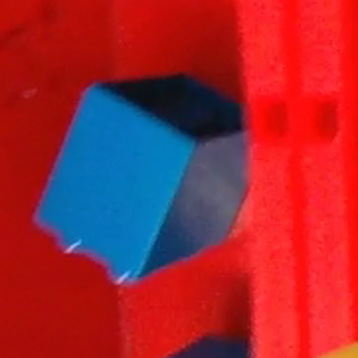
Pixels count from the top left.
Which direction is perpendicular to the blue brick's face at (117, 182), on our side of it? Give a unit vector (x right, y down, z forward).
[-0.61, 0.21, -0.76]
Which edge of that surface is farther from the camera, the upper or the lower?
The lower edge.
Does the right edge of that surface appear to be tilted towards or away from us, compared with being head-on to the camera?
Towards us.
